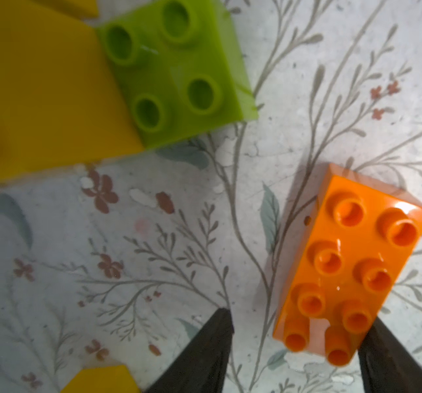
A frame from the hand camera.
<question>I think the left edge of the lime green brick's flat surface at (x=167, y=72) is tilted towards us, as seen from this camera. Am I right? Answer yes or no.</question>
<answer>no</answer>
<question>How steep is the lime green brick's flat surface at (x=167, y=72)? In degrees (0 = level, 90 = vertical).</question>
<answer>3 deg</answer>
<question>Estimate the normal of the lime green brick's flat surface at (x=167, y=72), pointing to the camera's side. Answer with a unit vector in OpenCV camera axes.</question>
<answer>[-0.42, 0.35, -0.84]</answer>
